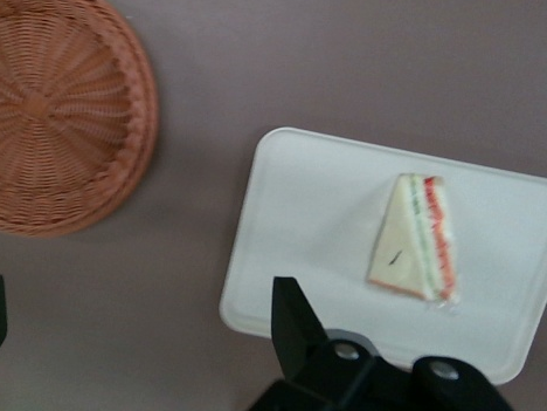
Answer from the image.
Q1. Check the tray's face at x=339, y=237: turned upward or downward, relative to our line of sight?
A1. down

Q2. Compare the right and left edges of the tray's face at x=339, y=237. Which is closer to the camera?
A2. left

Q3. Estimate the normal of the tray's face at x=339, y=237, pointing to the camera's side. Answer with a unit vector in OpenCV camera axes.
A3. x=0.13, y=0.30, z=-0.94

